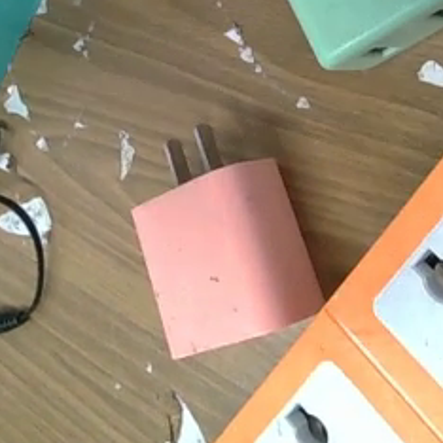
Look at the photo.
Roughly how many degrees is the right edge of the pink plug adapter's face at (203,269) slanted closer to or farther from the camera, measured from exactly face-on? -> 41 degrees closer
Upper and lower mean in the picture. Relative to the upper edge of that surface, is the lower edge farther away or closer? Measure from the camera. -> Farther away
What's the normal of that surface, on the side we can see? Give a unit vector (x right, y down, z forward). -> x=-0.63, y=0.13, z=-0.76
